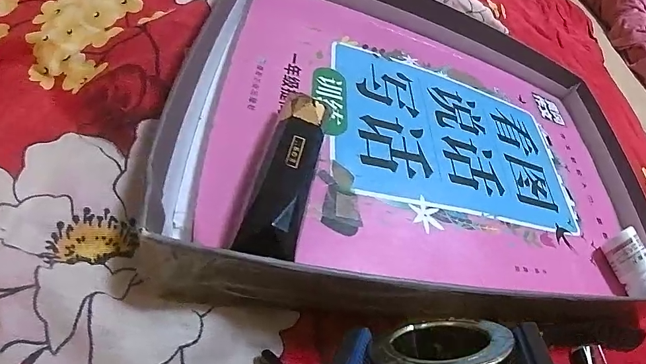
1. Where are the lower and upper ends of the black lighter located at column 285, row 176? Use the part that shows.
column 265, row 257 and column 309, row 96
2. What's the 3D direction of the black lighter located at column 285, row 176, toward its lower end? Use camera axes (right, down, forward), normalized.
(-0.16, 0.79, -0.60)
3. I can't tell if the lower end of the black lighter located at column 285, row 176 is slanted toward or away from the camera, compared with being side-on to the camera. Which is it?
toward the camera
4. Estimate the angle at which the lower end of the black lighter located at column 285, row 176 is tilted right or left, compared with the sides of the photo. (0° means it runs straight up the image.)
left by 15°
